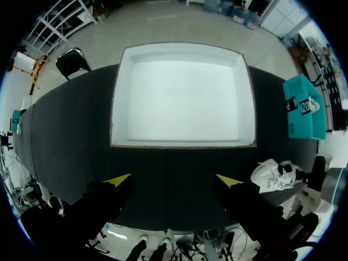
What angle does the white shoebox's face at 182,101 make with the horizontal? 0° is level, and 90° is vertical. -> 0°
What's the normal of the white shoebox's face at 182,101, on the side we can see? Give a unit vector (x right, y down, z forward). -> (0.00, -0.03, -1.00)
